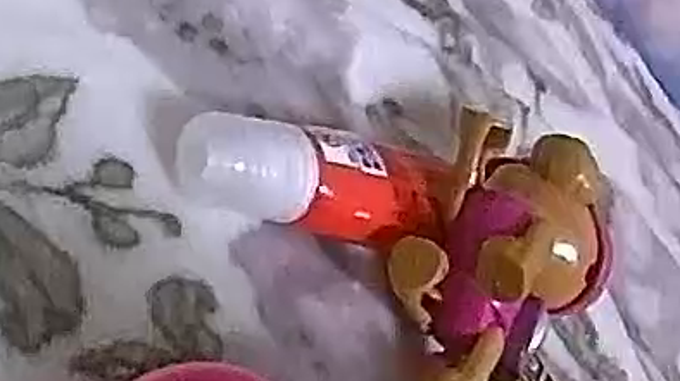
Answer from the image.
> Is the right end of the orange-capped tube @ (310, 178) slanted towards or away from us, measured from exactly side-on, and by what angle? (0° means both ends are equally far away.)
Away by 30 degrees.
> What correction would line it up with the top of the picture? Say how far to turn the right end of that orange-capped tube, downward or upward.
Turn it up by 12 degrees.
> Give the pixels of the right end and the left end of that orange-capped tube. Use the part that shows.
(442, 210) and (175, 152)
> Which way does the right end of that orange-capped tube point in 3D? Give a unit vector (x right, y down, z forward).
(0.85, 0.14, 0.51)
